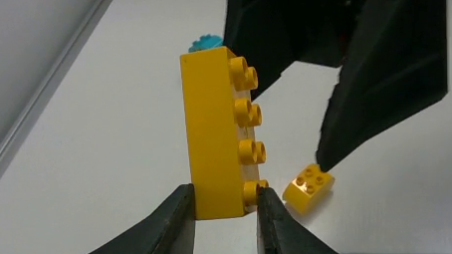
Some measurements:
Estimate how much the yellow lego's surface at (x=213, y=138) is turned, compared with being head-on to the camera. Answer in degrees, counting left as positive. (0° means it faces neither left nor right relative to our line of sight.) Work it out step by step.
Normal (right, down, forward): x=-0.22, y=-0.08, z=-0.97
Result: 14

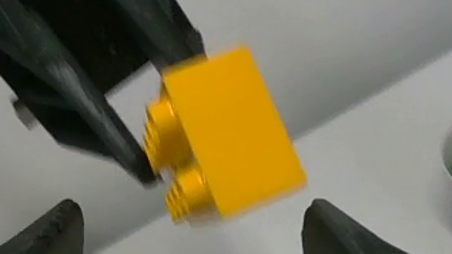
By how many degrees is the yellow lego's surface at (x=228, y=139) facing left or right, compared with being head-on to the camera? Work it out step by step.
Normal (right, down, forward): x=0.03, y=-0.29, z=-0.96
Result: Right by 2°.

